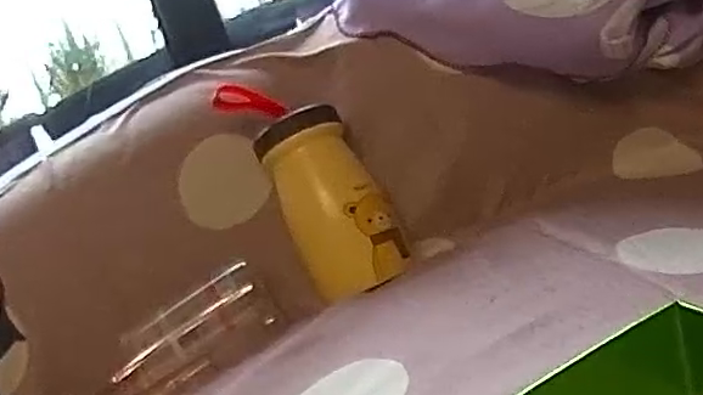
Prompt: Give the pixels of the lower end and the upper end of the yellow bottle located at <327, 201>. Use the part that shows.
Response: <372, 289> and <283, 115>

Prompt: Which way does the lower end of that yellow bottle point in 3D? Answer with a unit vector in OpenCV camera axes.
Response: (0.43, 0.84, -0.32)

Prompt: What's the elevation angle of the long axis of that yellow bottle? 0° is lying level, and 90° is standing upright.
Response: 57 deg

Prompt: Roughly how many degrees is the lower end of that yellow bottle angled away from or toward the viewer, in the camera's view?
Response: 20 deg toward the viewer

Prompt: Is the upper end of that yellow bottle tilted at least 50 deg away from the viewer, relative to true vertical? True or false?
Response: false

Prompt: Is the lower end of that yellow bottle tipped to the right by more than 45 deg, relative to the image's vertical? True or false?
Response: false

